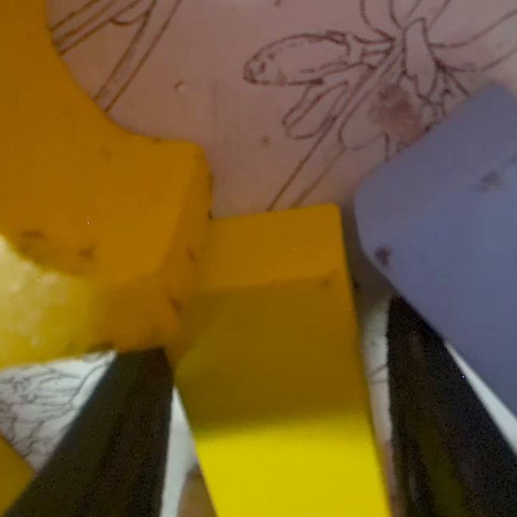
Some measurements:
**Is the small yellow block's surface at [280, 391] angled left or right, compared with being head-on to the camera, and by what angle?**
left by 1°

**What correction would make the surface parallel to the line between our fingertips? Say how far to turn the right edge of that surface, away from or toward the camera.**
0°

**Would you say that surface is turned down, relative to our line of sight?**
yes

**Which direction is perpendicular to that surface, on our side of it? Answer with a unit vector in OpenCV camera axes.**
[-0.05, 0.65, -0.76]

